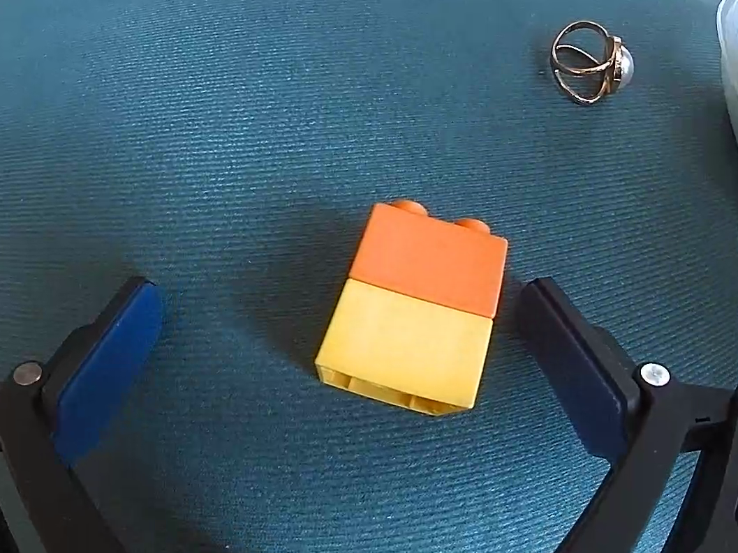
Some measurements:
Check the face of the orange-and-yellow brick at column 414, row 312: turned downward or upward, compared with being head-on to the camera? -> Up
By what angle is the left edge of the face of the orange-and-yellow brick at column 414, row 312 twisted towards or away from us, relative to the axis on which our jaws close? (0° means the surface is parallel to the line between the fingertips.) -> 2° away
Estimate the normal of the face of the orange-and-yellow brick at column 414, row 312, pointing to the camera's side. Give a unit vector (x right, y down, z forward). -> [0.05, -0.34, -0.94]
